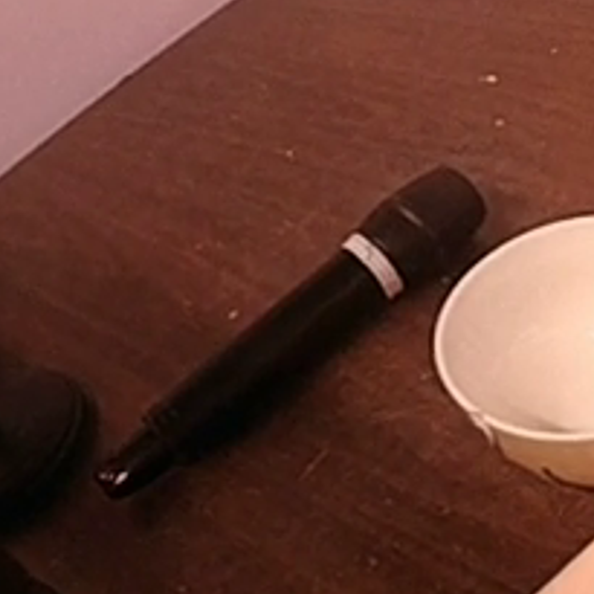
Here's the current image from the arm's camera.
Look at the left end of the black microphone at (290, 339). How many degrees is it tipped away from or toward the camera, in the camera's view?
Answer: toward the camera by 7 degrees
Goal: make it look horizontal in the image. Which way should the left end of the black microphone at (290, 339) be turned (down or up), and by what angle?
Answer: turn it up by 40 degrees
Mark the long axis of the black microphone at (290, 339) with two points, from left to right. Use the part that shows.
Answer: (107, 492) and (474, 188)
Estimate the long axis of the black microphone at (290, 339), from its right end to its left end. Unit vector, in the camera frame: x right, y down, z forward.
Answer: x=-0.76, y=0.63, z=-0.15
